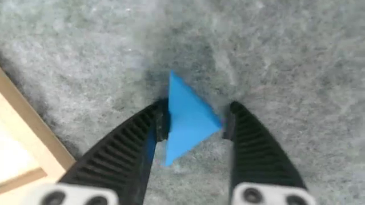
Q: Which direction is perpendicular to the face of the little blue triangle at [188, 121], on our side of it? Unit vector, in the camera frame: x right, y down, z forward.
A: [-0.09, 0.54, -0.84]
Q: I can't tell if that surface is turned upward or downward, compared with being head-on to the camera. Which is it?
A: Down
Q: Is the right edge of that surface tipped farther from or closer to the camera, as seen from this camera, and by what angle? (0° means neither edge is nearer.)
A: 5° closer
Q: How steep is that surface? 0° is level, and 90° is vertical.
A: 4°
